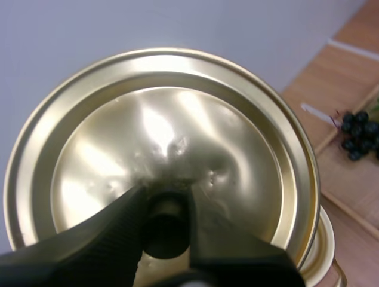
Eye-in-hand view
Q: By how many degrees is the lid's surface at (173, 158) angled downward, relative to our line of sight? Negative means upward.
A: 7
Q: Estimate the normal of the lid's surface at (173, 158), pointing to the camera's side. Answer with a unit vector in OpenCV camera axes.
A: x=0.03, y=0.05, z=-1.00
